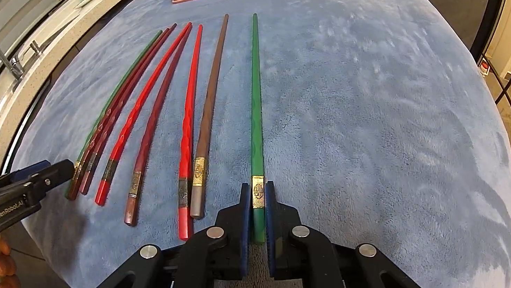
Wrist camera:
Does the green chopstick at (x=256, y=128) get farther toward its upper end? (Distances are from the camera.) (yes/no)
yes

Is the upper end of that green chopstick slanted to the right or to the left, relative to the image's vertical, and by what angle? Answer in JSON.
{"direction": "left", "degrees": 1}

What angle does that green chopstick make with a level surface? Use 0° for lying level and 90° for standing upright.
2 degrees

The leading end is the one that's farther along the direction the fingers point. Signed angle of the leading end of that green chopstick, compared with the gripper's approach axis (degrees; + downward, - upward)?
-42

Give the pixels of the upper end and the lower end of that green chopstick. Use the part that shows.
(x=254, y=13) and (x=259, y=243)

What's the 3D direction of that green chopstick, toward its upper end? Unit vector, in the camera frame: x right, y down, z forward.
x=-0.01, y=-0.85, z=0.52

